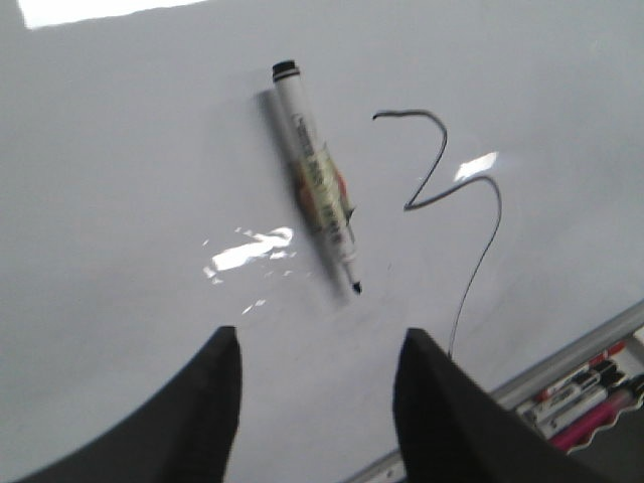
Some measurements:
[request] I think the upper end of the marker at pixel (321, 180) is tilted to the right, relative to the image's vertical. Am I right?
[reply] no
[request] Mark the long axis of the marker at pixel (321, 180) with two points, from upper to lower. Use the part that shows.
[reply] (282, 62) and (359, 293)
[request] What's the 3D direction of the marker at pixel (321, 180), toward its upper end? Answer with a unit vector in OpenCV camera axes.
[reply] (-0.31, -0.92, -0.23)
